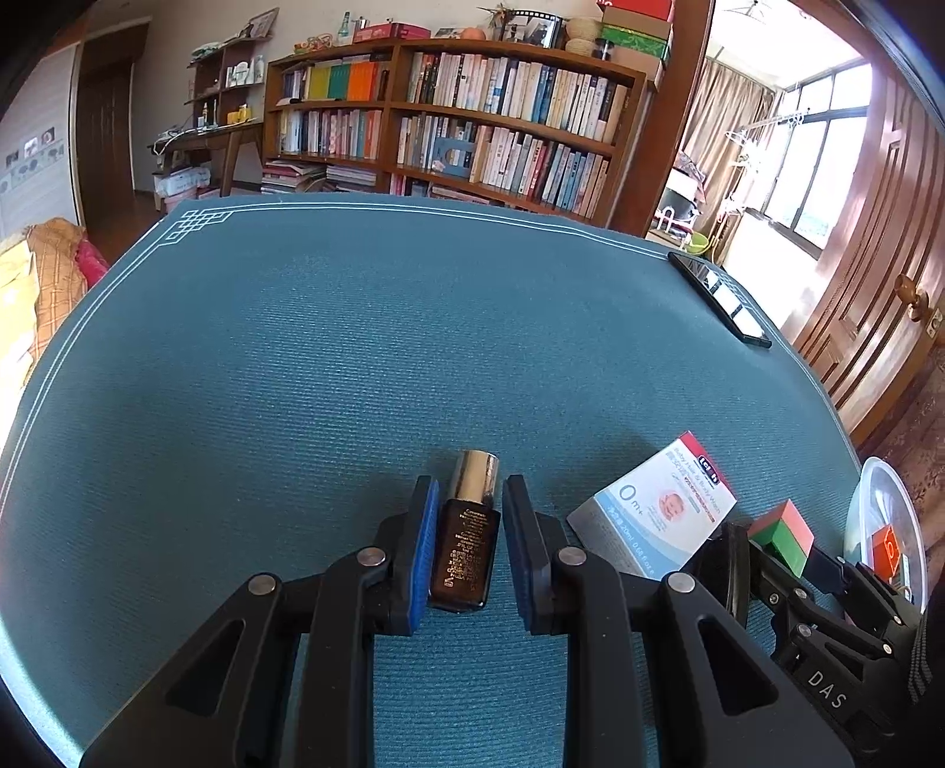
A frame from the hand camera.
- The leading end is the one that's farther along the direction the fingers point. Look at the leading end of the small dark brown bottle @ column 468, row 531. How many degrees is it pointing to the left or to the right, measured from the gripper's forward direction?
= to the right by 8°
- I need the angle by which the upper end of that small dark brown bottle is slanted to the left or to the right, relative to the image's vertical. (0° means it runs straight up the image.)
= to the right by 8°
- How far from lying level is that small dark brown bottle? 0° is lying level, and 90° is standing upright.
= 4°
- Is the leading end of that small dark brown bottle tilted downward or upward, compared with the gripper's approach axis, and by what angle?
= upward by 28°
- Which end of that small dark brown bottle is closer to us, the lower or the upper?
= the lower end
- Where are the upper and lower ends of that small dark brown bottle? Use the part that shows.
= column 479, row 450 and column 456, row 612
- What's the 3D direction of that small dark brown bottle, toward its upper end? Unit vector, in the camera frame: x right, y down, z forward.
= x=0.11, y=-0.65, z=0.75
